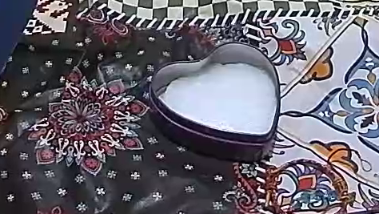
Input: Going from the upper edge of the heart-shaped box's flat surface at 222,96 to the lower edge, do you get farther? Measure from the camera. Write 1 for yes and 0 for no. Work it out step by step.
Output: Normal (right, down, forward): x=-0.02, y=-0.61, z=-0.79
Result: 0
